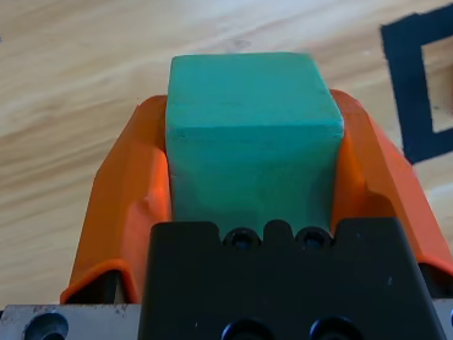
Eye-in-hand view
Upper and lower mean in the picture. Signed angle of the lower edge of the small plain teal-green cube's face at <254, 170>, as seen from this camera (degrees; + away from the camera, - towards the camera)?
37

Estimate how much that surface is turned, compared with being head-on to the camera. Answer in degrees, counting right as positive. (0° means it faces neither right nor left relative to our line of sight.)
6

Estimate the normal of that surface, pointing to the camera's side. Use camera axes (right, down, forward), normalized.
[0.03, 0.60, -0.80]

